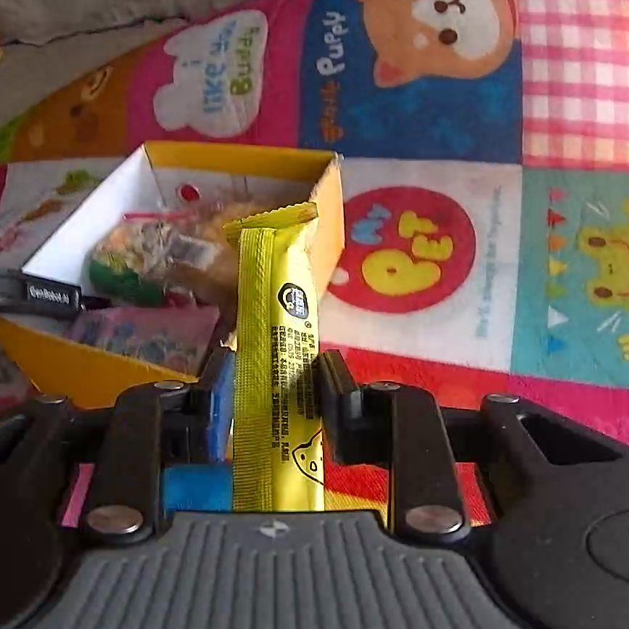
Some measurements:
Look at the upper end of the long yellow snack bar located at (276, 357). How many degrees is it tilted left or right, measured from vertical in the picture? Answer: 0°
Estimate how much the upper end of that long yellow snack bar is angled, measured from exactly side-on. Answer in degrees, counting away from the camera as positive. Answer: 10
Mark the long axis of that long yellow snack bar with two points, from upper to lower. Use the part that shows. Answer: (276, 202) and (276, 511)
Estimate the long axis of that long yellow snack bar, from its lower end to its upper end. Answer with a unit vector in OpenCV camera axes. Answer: x=-0.02, y=-0.97, z=0.24
